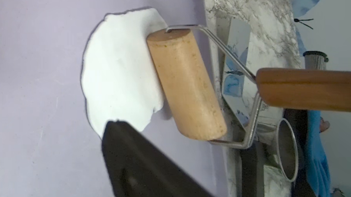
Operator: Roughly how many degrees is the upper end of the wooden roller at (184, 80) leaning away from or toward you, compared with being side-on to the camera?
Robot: 19 degrees toward me
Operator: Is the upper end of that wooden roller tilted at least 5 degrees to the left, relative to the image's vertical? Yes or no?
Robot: yes
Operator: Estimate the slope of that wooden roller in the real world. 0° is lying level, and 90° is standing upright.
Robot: 6 degrees
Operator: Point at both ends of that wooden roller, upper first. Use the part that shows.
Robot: (165, 29) and (206, 139)
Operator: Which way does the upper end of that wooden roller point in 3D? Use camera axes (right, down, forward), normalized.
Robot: (-0.22, -0.91, -0.36)
